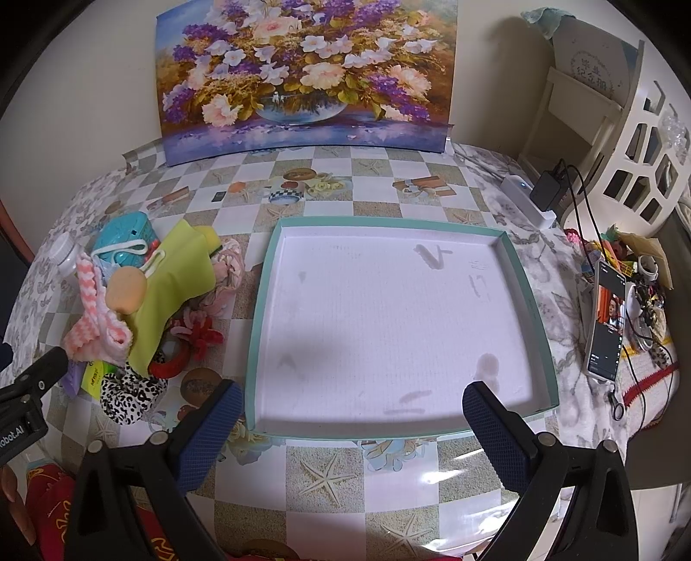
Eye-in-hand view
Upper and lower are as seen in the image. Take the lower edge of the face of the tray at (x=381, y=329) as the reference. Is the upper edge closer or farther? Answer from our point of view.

Farther

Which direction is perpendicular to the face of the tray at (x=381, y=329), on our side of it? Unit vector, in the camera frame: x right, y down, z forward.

(0.02, -0.56, -0.83)

